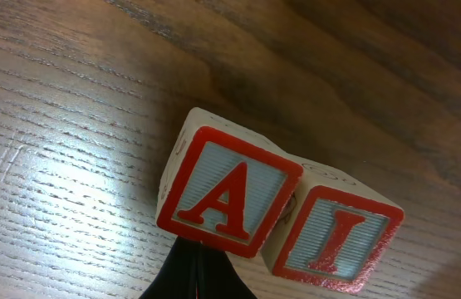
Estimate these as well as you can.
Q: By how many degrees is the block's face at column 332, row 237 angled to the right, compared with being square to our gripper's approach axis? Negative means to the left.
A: 4
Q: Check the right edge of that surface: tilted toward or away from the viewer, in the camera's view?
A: Away.
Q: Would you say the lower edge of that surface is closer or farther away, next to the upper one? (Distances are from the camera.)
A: Farther away.
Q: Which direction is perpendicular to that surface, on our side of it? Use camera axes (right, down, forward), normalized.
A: [0.19, 0.29, -0.94]
